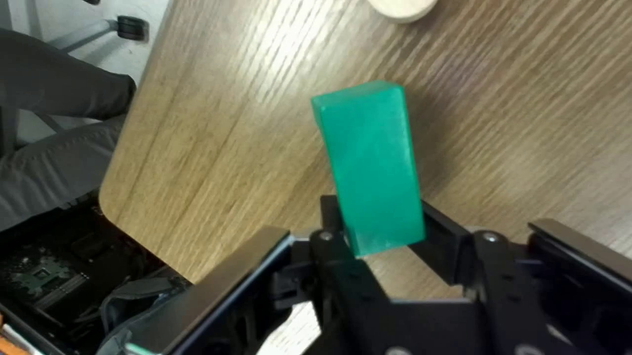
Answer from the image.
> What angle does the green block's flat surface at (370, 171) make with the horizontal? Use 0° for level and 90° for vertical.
20 degrees
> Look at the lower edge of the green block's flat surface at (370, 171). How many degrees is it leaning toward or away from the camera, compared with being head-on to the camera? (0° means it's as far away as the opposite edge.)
away by 15 degrees
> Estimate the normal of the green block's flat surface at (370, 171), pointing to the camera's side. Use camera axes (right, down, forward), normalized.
[0.07, 0.27, -0.96]
